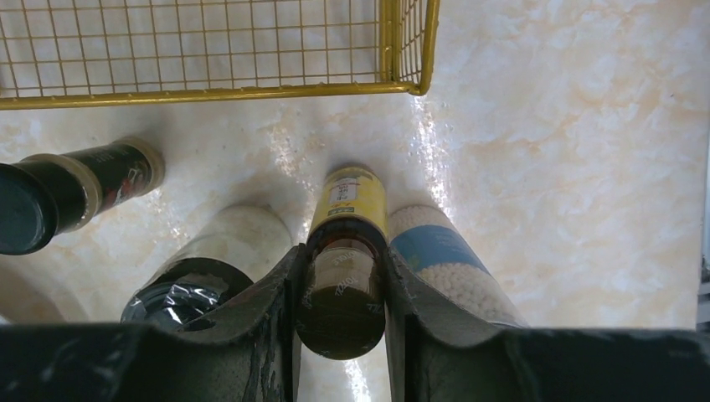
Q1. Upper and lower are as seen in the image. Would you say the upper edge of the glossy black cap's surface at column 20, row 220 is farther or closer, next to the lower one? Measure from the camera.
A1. closer

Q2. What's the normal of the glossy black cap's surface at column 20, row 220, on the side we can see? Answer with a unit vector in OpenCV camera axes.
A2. x=0.07, y=0.28, z=-0.96

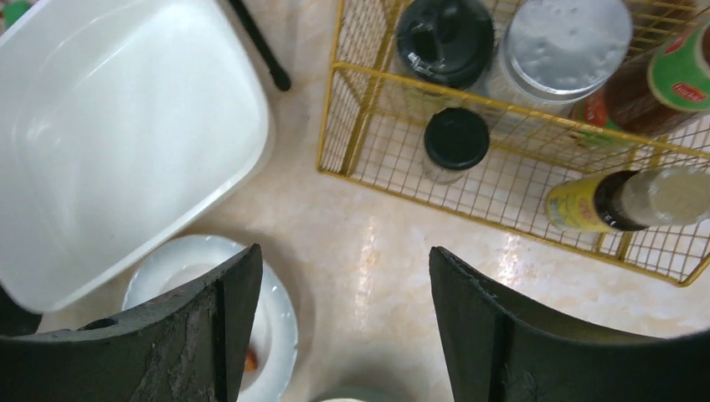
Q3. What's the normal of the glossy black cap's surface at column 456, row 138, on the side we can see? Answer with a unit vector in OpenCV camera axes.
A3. x=-0.26, y=0.05, z=-0.96

